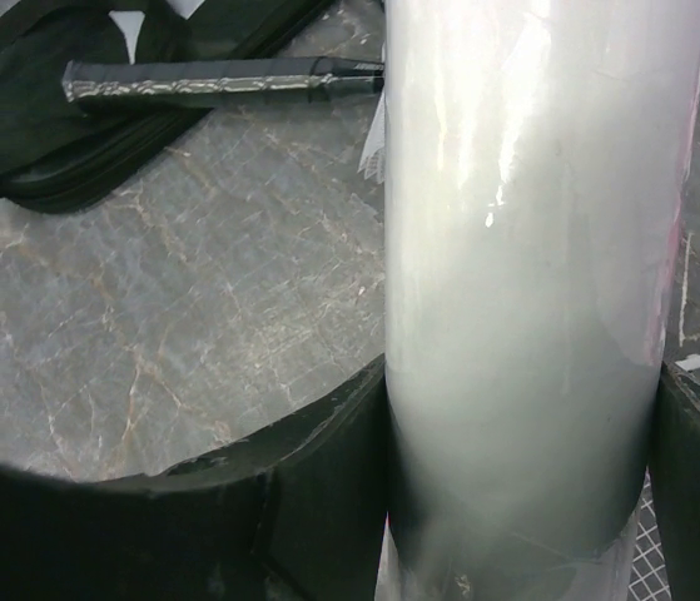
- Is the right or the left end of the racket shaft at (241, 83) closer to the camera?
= Right.
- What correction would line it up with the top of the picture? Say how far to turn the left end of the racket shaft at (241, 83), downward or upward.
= Turn it 3 degrees up.
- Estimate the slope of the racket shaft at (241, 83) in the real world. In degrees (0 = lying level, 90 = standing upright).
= 2 degrees.
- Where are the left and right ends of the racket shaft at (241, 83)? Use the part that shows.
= (64, 91) and (384, 75)
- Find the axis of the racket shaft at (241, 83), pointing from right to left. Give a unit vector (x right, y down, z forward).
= (-0.95, 0.05, 0.32)
